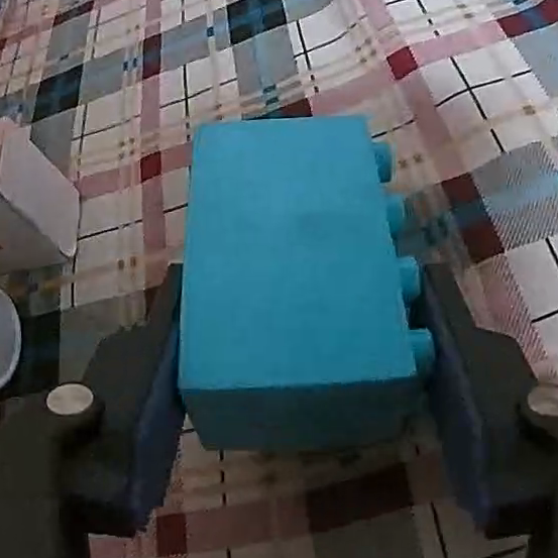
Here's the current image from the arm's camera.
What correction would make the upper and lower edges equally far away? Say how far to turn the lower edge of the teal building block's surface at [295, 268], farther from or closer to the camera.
Turn it farther from the camera by 35 degrees.
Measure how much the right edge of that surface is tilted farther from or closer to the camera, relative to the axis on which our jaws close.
Closer by 2 degrees.
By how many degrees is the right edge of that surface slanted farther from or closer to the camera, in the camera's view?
Closer by 3 degrees.
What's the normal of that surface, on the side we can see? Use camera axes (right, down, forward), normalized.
[-0.06, -0.56, -0.82]
